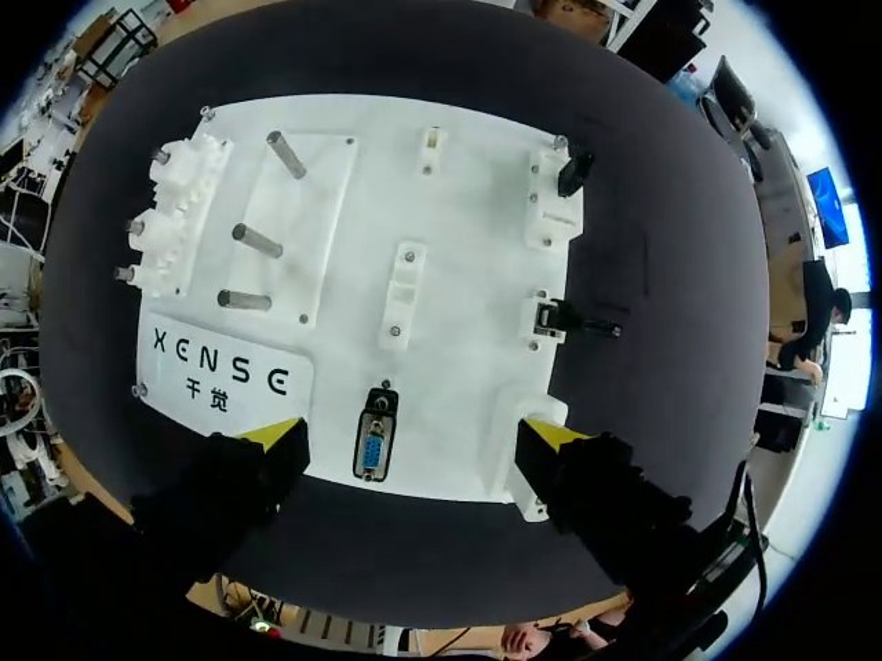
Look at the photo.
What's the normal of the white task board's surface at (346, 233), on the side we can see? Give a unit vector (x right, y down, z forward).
x=0.14, y=0.04, z=-0.99
